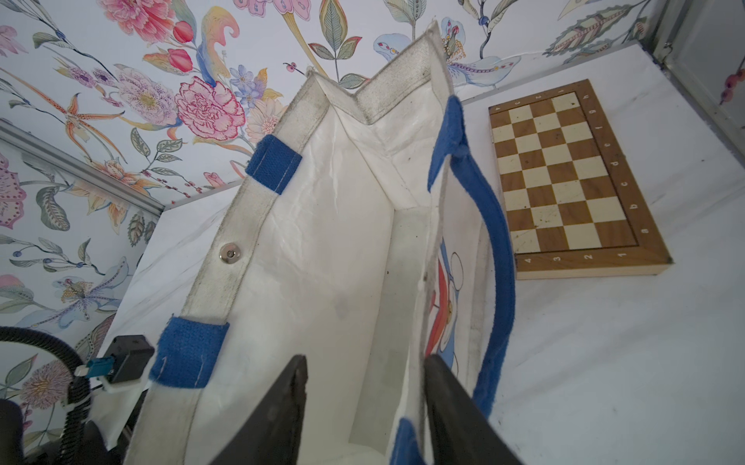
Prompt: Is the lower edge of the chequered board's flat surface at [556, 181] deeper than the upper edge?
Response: no

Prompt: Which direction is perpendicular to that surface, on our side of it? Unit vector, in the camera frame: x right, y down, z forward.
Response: x=-0.42, y=-0.42, z=-0.80

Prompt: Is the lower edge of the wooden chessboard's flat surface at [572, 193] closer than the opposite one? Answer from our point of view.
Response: yes

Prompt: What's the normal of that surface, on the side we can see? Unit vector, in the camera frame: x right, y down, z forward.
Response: x=-0.42, y=-0.42, z=-0.81

